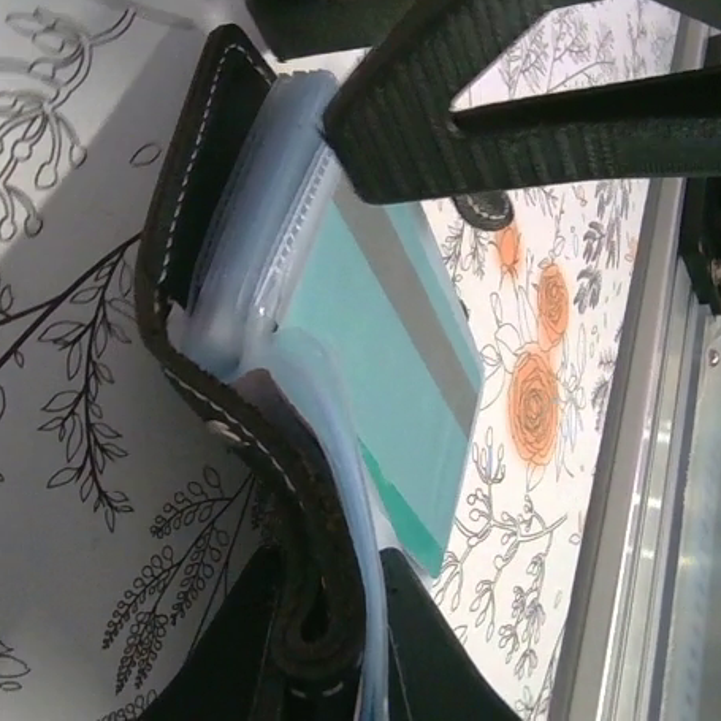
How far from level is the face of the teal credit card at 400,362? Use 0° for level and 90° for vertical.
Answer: 11 deg
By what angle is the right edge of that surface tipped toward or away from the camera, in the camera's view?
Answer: 66 deg away
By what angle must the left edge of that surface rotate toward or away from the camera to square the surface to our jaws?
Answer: turn it 61 deg away from the camera
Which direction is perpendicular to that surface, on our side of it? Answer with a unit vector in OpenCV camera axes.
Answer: x=0.89, y=-0.06, z=-0.45
